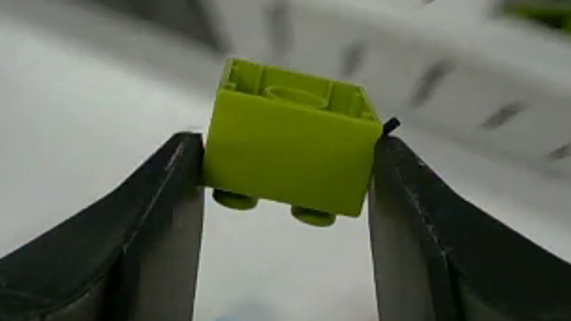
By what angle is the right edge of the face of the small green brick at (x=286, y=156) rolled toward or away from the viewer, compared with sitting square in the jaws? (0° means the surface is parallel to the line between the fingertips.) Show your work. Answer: Normal (right, down, forward): x=-0.05, y=0.35, z=-0.94
Line between the fingertips: x=1.00, y=0.00, z=-0.02
Result: 2 deg toward
